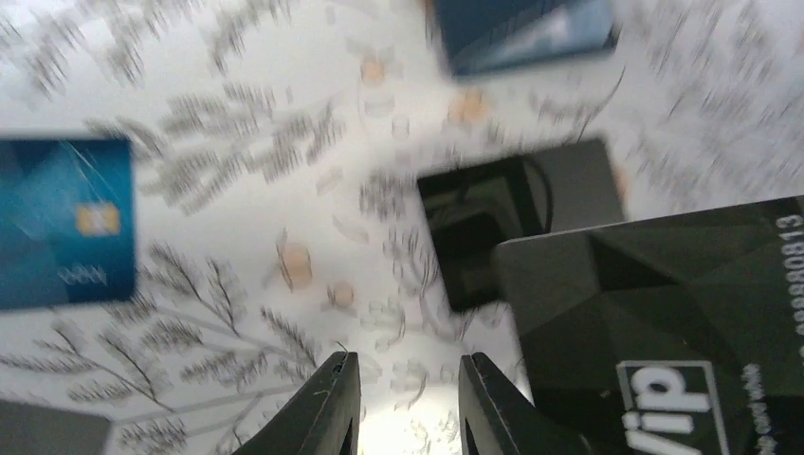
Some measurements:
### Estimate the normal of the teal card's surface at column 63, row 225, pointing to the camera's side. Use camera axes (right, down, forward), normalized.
[0.21, -0.08, -0.97]

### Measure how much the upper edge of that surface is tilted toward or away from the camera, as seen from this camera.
away by 5°

